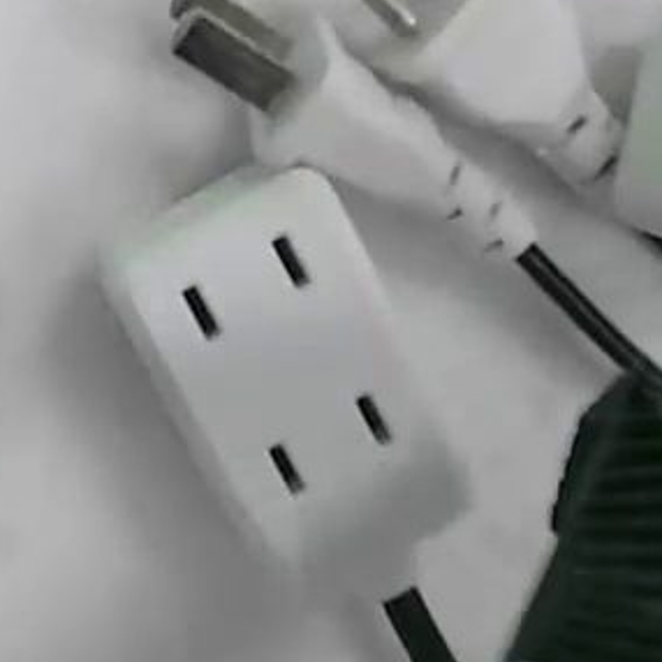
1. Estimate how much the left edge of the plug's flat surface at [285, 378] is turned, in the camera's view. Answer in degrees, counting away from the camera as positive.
-15
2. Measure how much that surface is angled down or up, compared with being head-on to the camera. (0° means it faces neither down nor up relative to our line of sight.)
17° down.
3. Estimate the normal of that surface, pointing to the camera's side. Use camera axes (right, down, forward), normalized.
x=0.29, y=0.23, z=-0.93
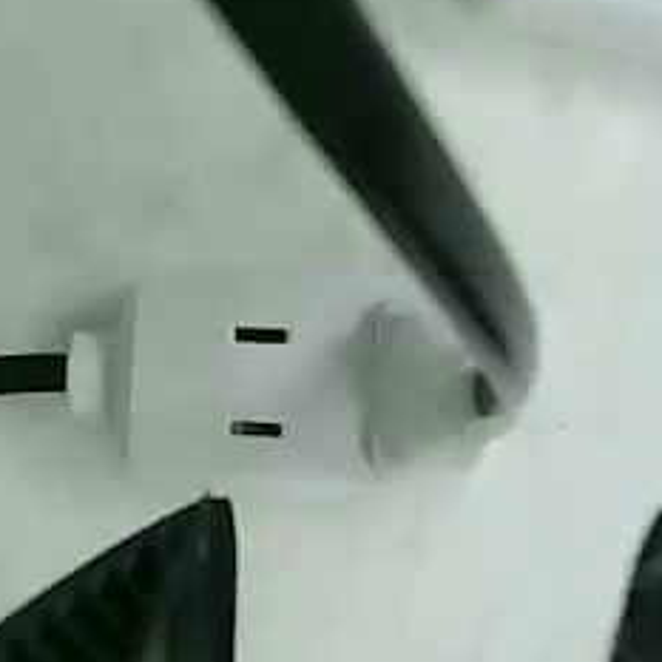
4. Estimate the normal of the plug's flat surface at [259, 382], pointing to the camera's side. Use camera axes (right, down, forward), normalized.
x=-0.11, y=-0.26, z=-0.96
